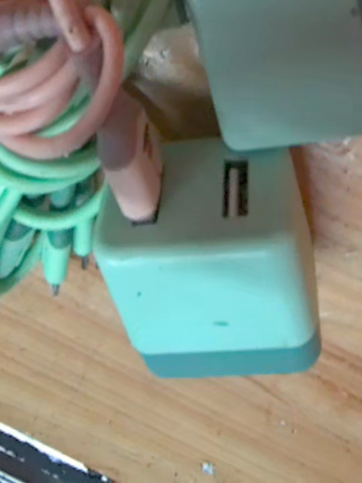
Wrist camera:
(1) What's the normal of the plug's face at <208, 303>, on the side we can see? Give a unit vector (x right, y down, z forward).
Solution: [-0.11, 0.79, -0.60]
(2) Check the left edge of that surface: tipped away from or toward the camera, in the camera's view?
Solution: Away from the camera
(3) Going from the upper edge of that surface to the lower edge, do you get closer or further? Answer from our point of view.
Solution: Further
